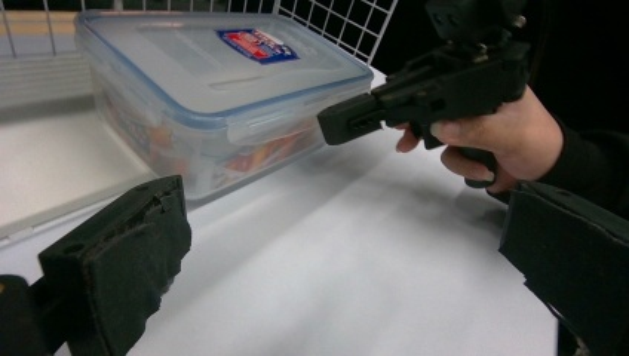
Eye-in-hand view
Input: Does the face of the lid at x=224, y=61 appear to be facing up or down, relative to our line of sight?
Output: up
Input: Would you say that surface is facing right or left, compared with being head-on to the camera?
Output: right
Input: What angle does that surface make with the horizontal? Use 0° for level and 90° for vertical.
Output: 4°
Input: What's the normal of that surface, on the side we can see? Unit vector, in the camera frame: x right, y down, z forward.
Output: (0.29, -0.69, -0.66)
